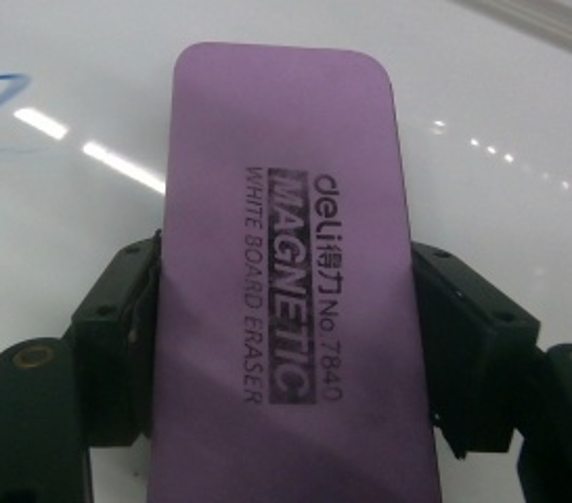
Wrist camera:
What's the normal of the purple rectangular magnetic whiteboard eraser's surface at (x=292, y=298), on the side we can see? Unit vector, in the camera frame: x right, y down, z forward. (0.16, -0.23, -0.96)
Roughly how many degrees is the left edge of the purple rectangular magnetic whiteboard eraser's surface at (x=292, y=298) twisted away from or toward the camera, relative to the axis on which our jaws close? Toward by 3°.
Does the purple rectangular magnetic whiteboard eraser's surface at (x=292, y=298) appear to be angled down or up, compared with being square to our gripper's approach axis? Up.
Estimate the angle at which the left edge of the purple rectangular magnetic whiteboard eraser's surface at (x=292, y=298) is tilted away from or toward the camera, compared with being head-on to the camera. Toward by 10°.
